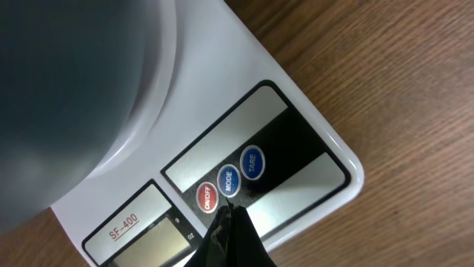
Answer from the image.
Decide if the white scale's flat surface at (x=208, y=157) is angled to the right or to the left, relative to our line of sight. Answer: to the left
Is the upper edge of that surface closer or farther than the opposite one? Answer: closer
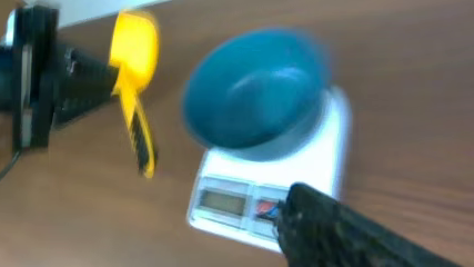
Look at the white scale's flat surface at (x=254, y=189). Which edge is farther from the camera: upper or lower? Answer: the upper edge
